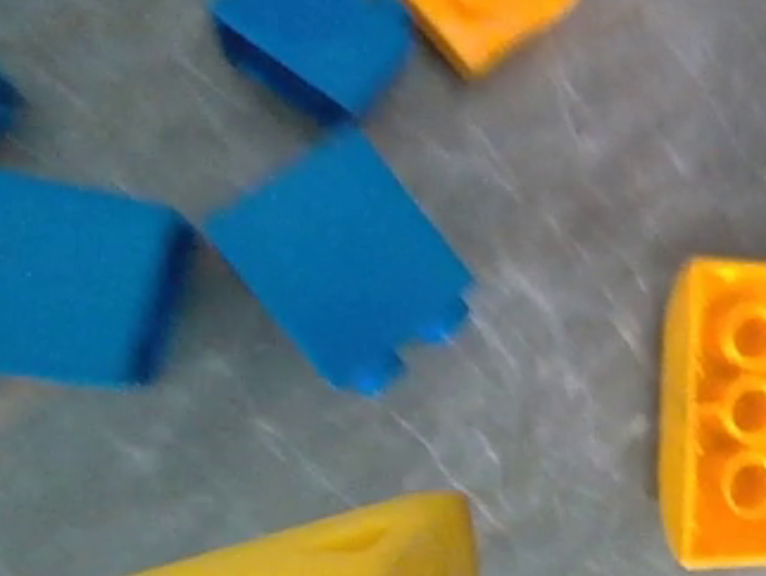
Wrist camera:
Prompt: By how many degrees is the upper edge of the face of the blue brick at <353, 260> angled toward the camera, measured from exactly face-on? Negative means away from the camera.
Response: -6

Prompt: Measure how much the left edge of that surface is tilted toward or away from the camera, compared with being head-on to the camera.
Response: 1 degree toward.

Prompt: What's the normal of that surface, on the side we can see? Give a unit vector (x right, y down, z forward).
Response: x=0.05, y=-0.07, z=-1.00

